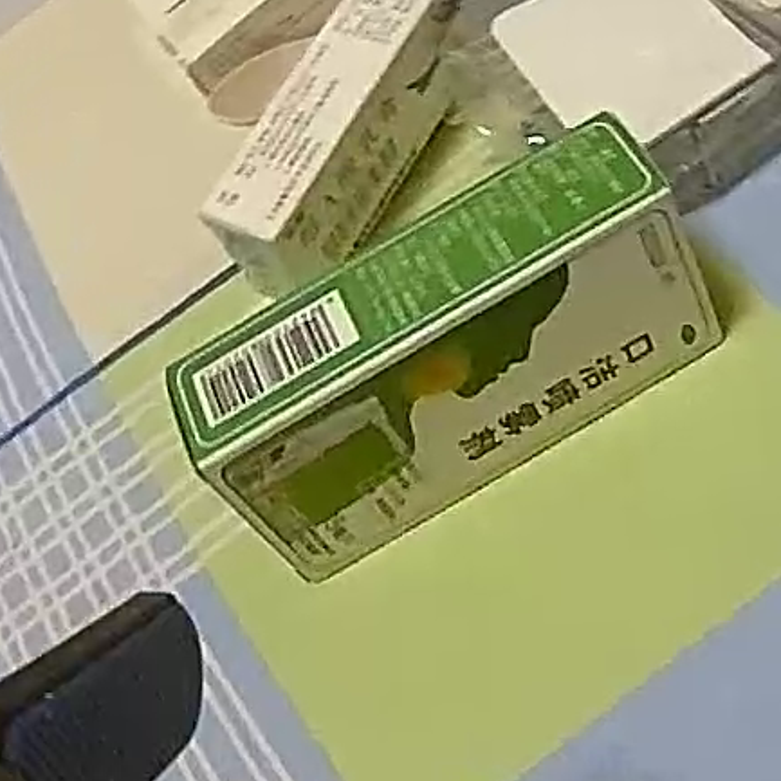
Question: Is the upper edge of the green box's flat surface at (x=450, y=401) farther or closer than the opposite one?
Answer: closer

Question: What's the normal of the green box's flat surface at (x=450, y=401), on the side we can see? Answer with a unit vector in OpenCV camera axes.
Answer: (0.34, 0.66, -0.67)

